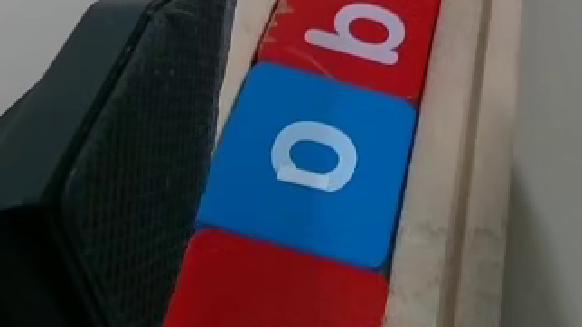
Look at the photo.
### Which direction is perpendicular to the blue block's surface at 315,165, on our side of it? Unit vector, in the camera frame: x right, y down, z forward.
[0.07, -0.45, -0.89]

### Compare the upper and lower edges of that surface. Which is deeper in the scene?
Upper

